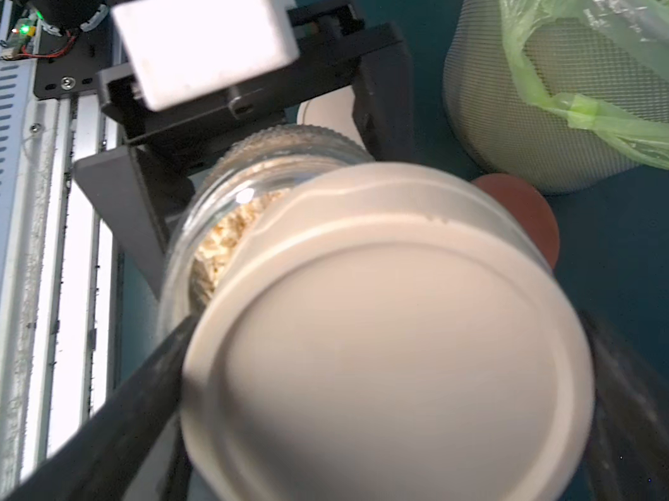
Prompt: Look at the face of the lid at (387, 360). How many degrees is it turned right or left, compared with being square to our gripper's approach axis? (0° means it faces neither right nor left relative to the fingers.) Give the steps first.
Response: Normal (right, down, forward): [-0.08, 0.50, -0.86]
Fingers: [0.08, -0.70, 0.71]
Result: 1 degree right

